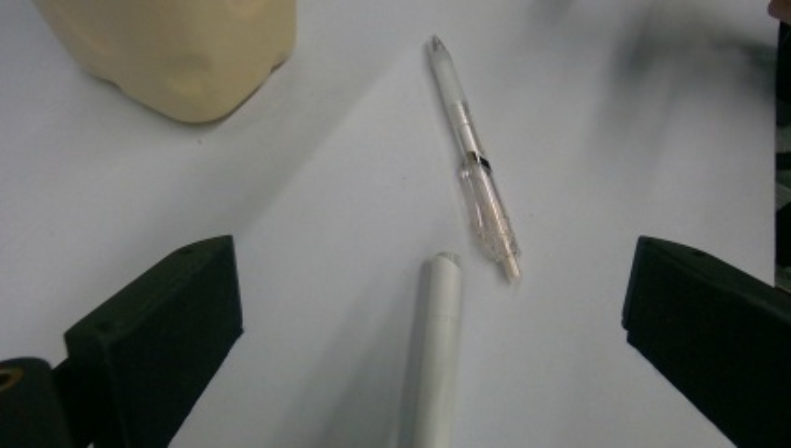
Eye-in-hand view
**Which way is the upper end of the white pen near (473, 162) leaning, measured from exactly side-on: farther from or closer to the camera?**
Farther.

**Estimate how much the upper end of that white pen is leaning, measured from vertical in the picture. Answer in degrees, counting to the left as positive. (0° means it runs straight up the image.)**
17

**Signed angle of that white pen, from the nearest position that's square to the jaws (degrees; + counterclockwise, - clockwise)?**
13

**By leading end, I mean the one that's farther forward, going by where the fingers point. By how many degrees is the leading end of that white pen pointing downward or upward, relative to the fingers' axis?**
49 degrees up.

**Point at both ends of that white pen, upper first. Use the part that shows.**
(435, 35) and (508, 282)

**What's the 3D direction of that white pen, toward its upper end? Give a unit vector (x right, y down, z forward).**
[-0.18, -0.90, 0.39]

